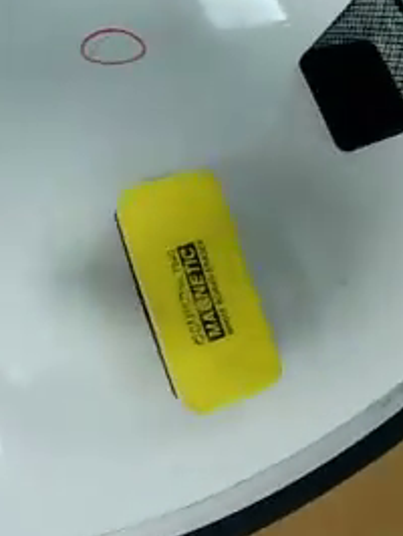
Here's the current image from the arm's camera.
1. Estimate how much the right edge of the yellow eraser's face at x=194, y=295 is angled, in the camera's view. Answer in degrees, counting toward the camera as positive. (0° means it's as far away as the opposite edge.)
-13
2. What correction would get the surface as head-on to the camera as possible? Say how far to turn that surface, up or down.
Turn it 1 degree down
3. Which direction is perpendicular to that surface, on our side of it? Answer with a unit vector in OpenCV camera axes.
[0.23, -0.08, -0.97]
